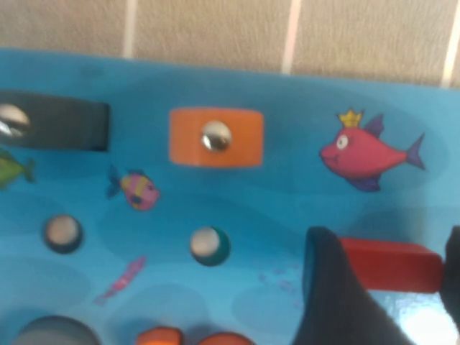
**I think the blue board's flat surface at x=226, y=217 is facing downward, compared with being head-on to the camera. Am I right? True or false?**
true

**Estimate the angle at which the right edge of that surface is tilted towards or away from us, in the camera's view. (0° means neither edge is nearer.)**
1 degree towards

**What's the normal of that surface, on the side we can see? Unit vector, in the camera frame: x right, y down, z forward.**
x=0.00, y=0.10, z=-1.00

